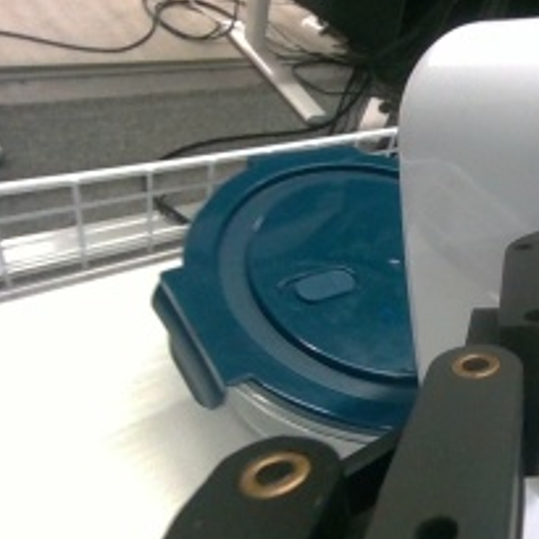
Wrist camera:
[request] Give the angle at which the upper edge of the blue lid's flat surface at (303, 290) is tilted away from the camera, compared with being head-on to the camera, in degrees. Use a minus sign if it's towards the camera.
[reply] 41
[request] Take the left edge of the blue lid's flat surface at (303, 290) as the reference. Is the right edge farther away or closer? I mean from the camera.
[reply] farther away
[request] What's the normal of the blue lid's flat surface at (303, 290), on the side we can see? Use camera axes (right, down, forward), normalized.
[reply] x=0.08, y=-0.67, z=-0.74
